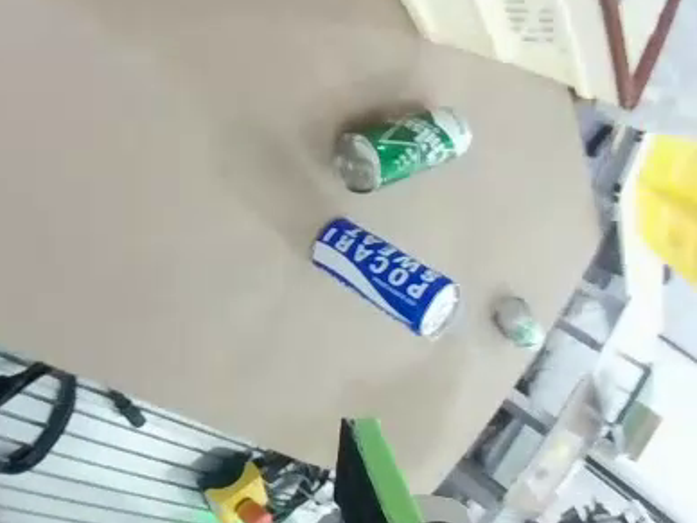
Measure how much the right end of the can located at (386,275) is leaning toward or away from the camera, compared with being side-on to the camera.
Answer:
toward the camera by 32 deg
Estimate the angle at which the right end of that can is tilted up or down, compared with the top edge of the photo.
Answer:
down by 32 deg
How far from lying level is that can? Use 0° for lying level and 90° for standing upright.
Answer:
89 deg
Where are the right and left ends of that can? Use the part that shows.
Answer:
(453,318) and (319,233)
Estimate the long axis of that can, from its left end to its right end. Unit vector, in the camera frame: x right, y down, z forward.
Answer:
[0.69, 0.43, -0.58]
